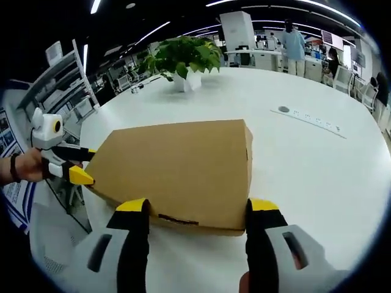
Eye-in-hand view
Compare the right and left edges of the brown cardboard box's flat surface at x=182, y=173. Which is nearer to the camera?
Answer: The right edge.
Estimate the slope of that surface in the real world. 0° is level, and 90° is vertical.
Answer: 1°.
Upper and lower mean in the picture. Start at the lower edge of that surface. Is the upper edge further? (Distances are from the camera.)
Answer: Yes.
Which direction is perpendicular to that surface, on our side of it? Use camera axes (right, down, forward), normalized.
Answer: (-0.24, -0.69, -0.68)
